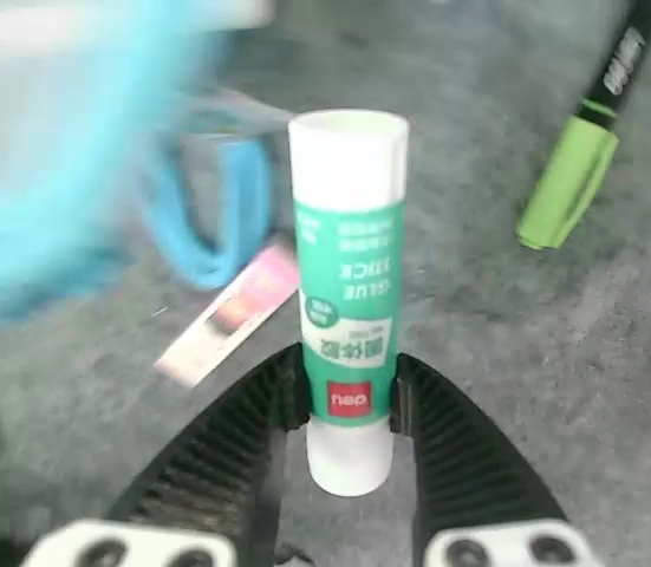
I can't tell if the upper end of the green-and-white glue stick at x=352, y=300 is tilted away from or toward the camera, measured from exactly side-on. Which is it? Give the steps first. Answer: Ends: upper x=355, y=109; lower x=349, y=496
Axis, lower to upper (right, down, forward): [-0.01, -0.84, -0.54]
Result: toward
